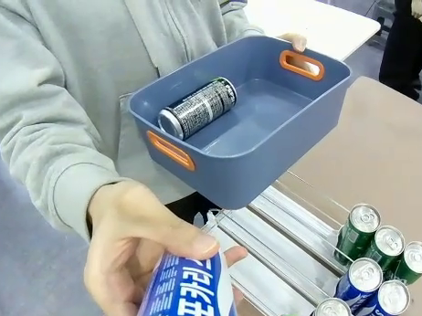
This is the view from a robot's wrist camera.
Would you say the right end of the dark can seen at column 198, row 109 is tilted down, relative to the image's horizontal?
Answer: no
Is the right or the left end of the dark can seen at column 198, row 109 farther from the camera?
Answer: right
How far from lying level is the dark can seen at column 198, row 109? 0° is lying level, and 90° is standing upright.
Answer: 4 deg
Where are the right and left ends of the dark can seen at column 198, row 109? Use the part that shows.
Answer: column 234, row 88 and column 163, row 132
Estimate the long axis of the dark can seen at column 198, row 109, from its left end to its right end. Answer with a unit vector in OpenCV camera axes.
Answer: x=0.71, y=-0.52, z=0.48
